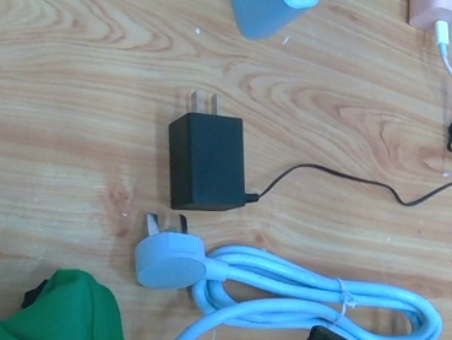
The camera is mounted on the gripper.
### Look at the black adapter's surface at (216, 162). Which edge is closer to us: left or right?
the left edge

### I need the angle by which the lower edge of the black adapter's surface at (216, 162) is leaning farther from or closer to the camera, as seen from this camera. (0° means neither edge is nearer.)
closer to the camera by 14 deg

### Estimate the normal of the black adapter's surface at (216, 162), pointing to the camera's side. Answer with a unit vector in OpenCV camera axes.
(0.52, -0.20, -0.83)

